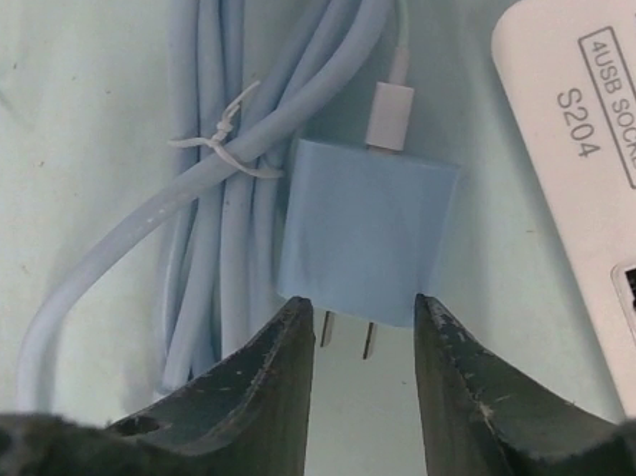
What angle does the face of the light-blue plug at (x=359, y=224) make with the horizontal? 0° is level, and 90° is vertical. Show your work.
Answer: Normal (right, down, forward): (-0.15, 0.14, -0.98)
Up: (-0.34, 0.15, -0.93)
Result: 11°
